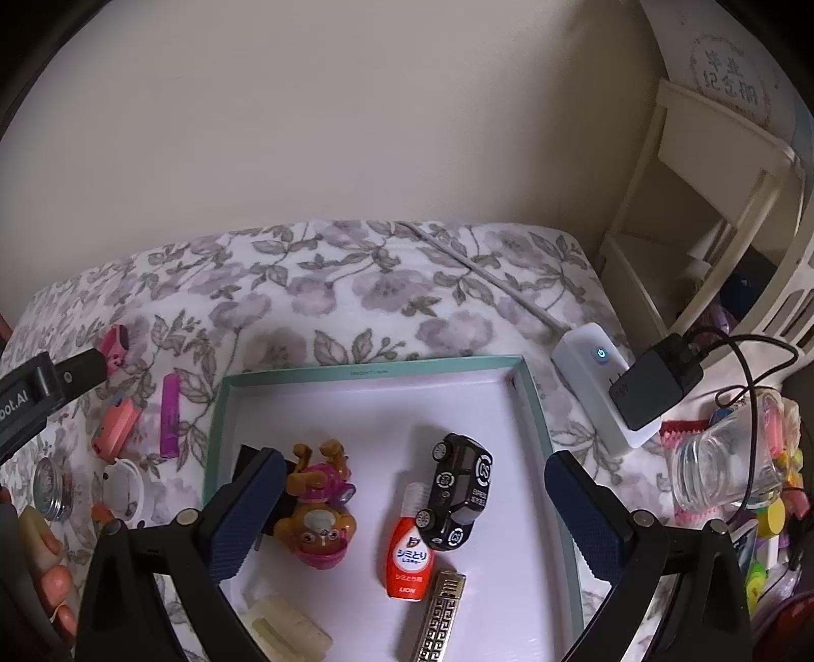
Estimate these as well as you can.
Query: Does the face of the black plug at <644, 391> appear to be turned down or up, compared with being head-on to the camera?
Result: down
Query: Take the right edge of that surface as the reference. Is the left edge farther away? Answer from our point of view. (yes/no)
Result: yes
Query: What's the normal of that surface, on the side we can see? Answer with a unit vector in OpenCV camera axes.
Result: x=-0.92, y=0.33, z=-0.22
